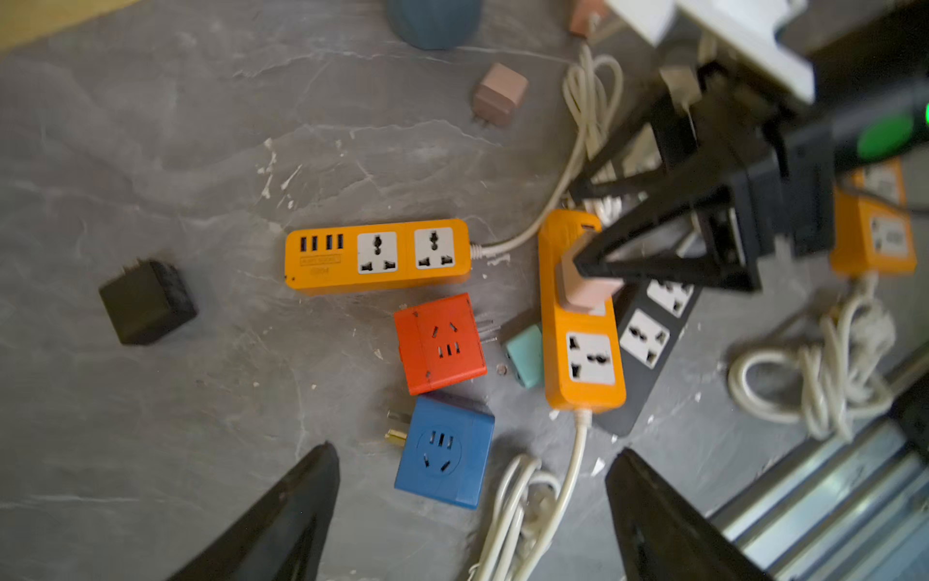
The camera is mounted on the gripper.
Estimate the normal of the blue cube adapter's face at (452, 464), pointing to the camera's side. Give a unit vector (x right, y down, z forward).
x=0.04, y=-0.18, z=-0.98
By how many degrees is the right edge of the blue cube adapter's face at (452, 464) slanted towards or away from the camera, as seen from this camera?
0°
